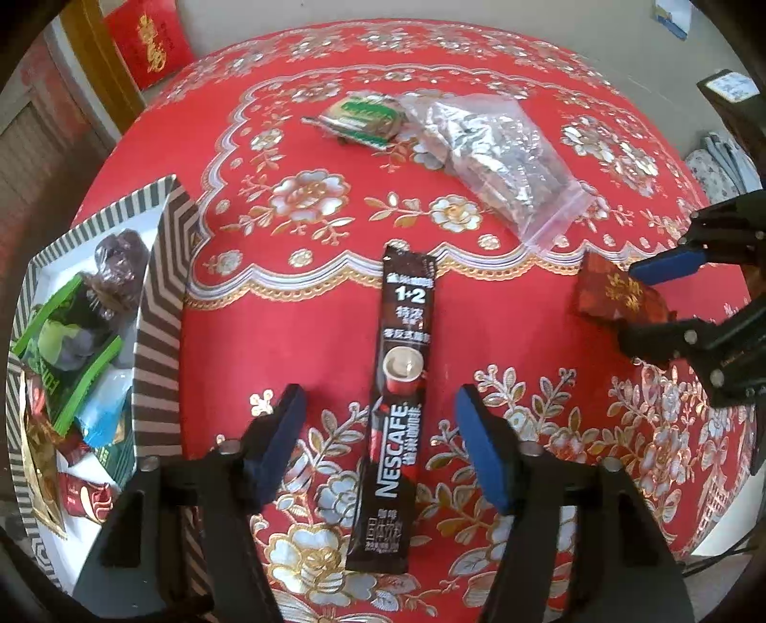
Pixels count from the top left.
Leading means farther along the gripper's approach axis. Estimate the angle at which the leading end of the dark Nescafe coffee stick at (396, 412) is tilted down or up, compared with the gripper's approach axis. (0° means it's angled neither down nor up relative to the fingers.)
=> 54° up
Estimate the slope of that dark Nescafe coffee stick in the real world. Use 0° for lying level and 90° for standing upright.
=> 1°
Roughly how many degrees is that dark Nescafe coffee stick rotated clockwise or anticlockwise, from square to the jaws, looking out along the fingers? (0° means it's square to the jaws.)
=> 6° clockwise
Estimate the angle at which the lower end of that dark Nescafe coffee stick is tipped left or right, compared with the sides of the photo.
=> 5° left
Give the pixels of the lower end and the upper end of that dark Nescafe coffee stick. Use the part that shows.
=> (379, 573) and (407, 247)
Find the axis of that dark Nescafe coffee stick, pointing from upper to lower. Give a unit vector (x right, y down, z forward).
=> [-0.09, 0.92, -0.37]
